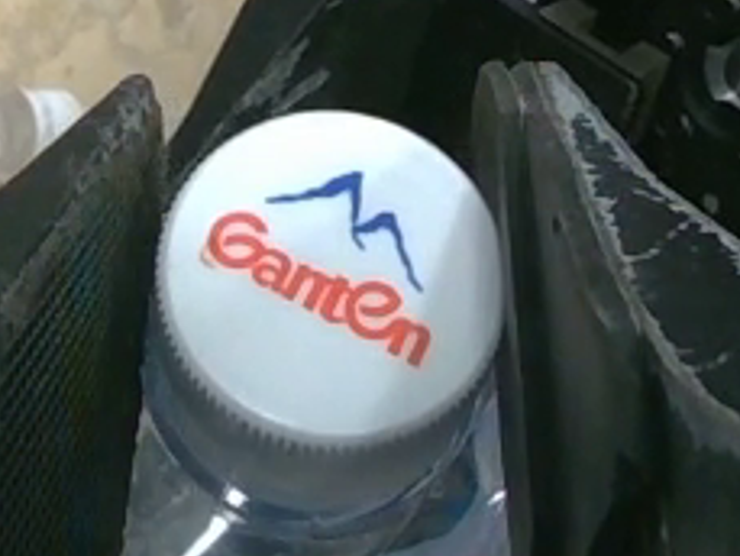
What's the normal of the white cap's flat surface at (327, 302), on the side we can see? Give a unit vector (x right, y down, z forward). (0.20, -0.37, -0.91)
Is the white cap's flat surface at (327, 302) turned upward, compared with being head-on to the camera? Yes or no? Yes
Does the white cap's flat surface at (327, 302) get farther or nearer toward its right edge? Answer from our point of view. Farther
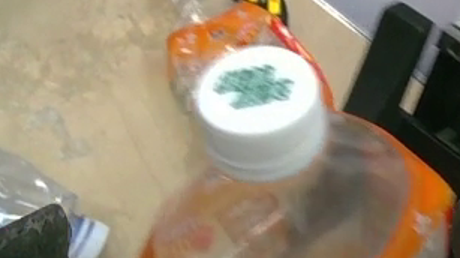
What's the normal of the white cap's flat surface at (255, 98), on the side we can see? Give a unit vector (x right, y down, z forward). (-0.15, -0.57, -0.81)
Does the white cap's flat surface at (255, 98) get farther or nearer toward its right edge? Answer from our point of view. Nearer
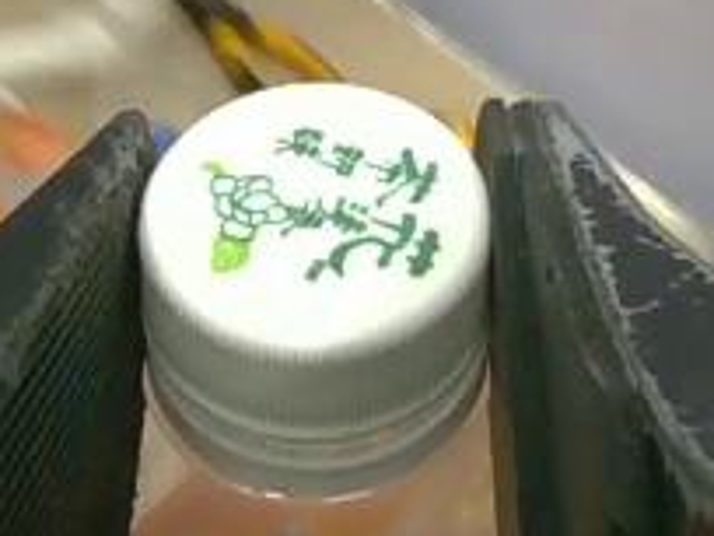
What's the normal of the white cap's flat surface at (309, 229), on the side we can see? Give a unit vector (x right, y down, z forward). (-0.03, -0.53, -0.85)
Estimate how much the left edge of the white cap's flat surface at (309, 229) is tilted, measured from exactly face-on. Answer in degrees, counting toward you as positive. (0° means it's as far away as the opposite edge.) -4
